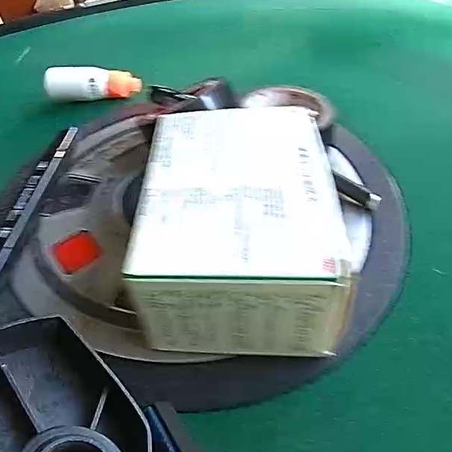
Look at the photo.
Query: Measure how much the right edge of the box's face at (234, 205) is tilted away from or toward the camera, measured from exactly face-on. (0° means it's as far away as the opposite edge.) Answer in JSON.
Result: {"direction": "toward", "degrees": 6}
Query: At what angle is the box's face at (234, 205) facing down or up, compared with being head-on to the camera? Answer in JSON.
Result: {"direction": "up", "degrees": 48}
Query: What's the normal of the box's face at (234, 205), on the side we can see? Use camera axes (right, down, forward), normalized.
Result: x=-0.08, y=-0.72, z=-0.69
